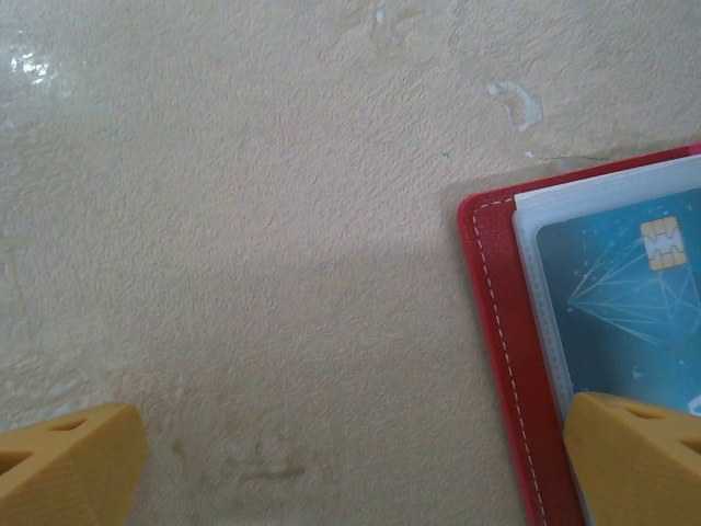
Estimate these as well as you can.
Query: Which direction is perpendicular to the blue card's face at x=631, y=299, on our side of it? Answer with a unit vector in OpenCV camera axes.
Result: (0.02, -0.04, -1.00)
